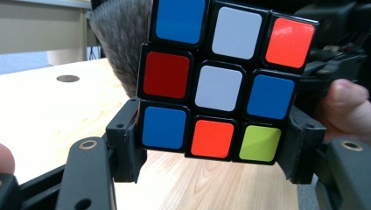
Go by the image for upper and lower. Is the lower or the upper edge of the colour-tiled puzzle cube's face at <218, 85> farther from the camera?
Lower.

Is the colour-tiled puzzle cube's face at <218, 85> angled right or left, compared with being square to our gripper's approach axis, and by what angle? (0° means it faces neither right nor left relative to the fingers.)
1 deg right.

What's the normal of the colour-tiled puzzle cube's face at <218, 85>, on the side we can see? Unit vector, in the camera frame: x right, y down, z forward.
(0.03, 0.27, -0.96)

